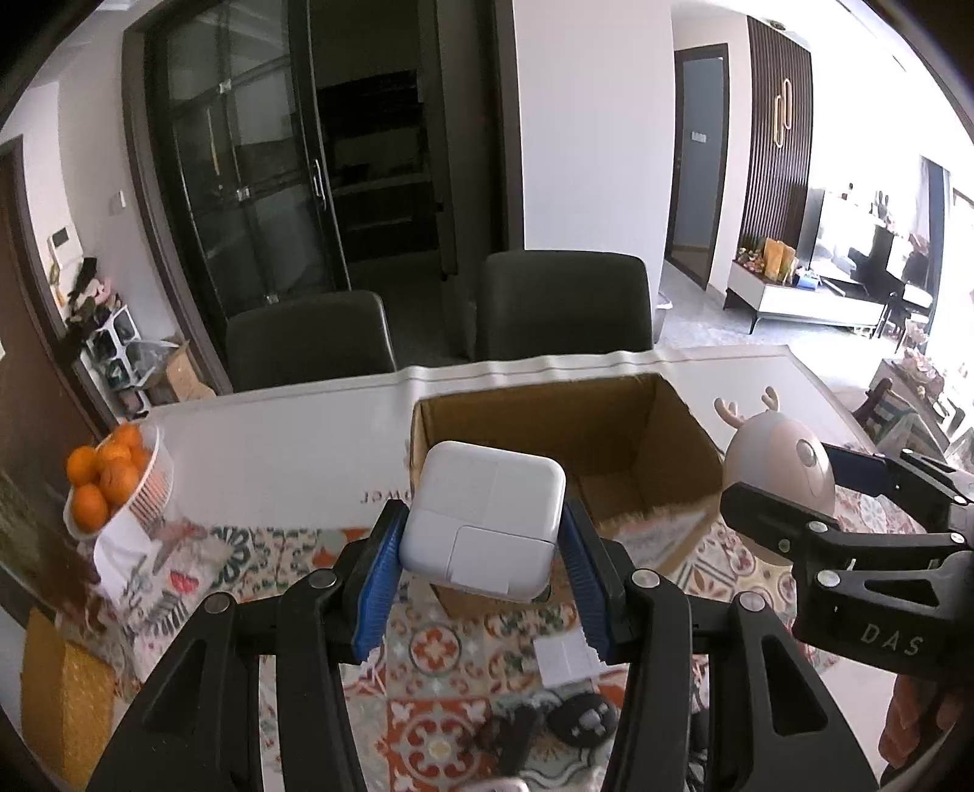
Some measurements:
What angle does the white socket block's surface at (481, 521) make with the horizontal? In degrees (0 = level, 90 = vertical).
19°
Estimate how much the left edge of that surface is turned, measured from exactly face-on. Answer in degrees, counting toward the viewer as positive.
-2
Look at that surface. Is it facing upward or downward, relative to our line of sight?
up
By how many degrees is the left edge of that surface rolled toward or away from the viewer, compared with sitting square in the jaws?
away by 2°
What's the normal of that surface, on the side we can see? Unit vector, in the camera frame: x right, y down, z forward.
[-0.02, -0.52, -0.85]
